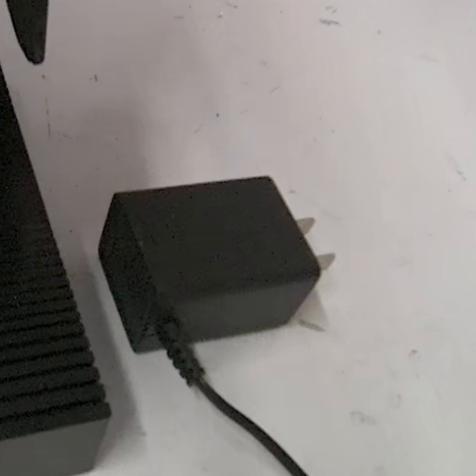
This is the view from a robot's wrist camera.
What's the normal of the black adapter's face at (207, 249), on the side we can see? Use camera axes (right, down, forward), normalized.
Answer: [0.34, -0.61, -0.71]
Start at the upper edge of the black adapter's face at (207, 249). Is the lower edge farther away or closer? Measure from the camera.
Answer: Closer
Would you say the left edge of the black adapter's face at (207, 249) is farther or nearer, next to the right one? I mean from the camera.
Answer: Nearer
